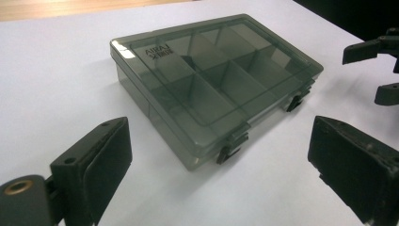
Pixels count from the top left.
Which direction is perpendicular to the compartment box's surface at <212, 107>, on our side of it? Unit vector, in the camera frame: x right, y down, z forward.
(0.20, -0.66, -0.72)
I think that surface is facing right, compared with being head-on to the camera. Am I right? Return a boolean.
true
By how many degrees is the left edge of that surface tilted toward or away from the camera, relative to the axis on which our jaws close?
12 deg toward
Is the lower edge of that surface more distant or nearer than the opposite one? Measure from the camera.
nearer
